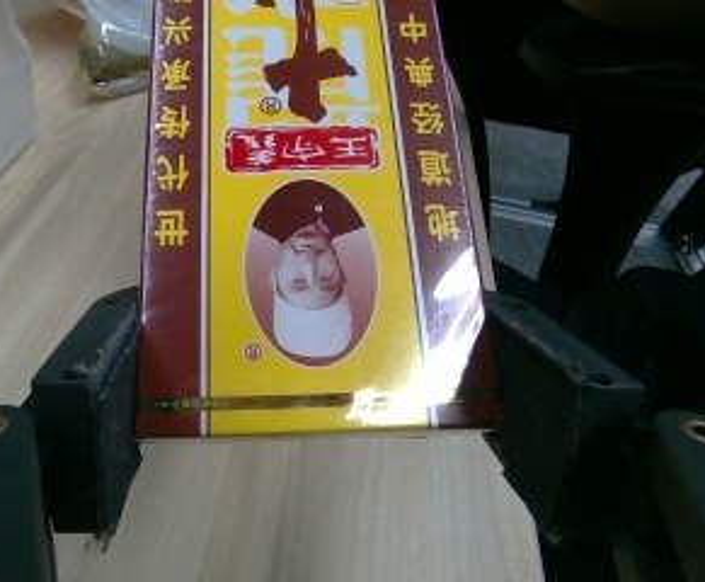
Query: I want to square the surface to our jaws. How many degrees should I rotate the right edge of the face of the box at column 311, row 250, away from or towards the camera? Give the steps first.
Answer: Normal (right, down, forward): [0.17, -0.30, -0.94]
Line between the fingertips: [0.99, 0.00, 0.17]
Result: turn it towards the camera by 1°
